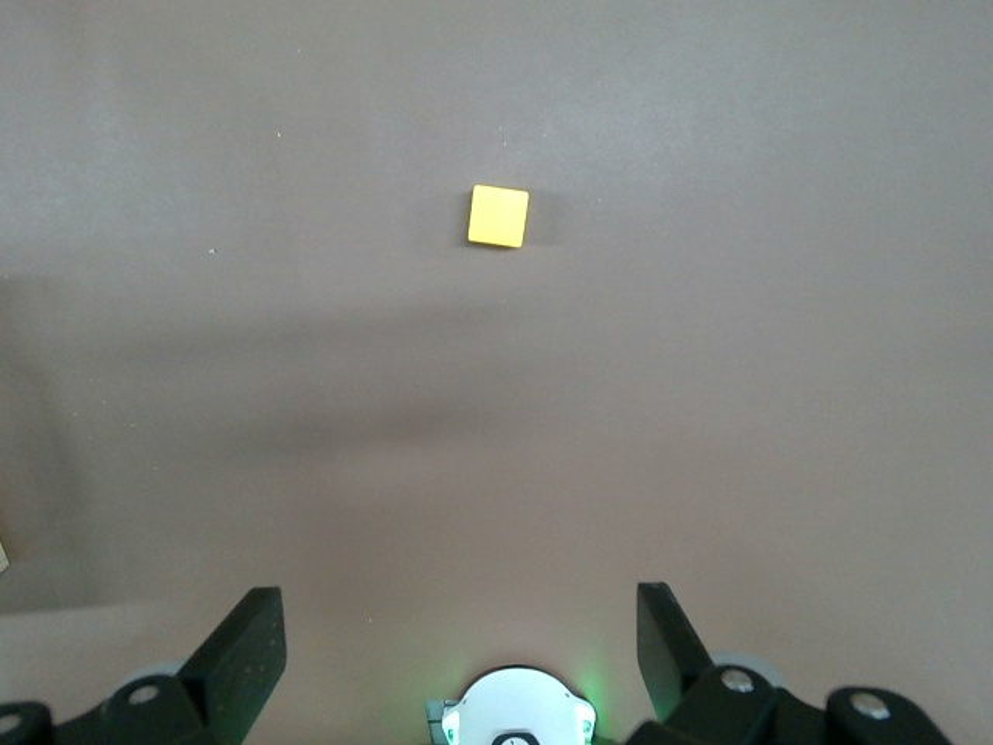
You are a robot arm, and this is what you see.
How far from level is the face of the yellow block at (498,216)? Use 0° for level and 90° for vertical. 3°
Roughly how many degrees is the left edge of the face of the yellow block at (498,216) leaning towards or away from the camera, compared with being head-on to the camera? towards the camera by 2°
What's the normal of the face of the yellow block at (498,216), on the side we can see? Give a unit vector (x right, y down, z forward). (0.03, 0.26, -0.96)
